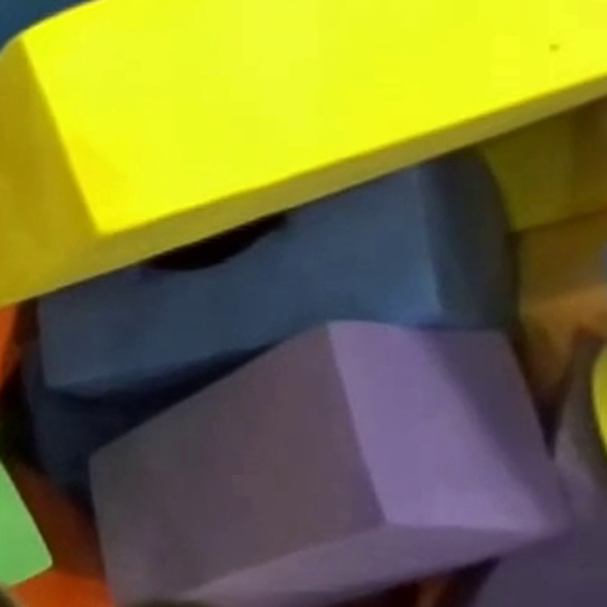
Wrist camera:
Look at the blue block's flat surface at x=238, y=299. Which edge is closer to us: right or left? right
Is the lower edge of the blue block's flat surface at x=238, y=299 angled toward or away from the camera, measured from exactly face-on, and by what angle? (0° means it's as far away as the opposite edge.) toward by 2°
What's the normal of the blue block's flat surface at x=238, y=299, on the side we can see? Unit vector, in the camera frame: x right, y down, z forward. x=-0.39, y=-0.03, z=-0.92
